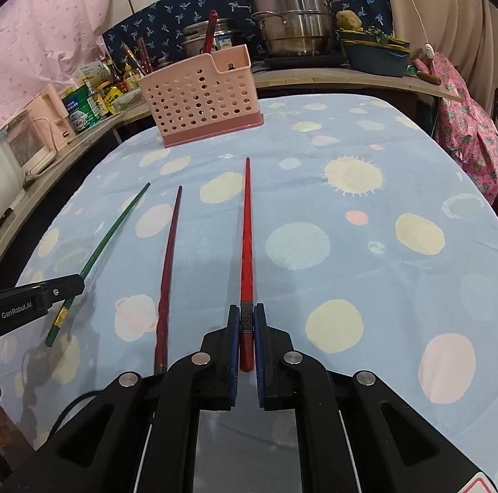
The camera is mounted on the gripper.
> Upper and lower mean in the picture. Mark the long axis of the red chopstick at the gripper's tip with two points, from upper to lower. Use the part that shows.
[247, 157] and [246, 372]
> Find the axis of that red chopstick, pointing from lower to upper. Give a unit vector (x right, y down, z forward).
[0.00, -0.65, 0.76]
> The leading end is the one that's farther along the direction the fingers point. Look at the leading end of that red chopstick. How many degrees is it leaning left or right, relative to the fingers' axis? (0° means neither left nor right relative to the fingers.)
0 deg
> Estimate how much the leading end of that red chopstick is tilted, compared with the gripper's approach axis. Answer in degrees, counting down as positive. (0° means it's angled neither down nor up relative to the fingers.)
-28
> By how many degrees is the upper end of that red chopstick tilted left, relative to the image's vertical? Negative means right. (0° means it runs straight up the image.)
0
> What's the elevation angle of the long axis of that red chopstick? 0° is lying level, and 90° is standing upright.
9 deg
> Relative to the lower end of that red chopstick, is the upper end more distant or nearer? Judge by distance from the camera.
more distant
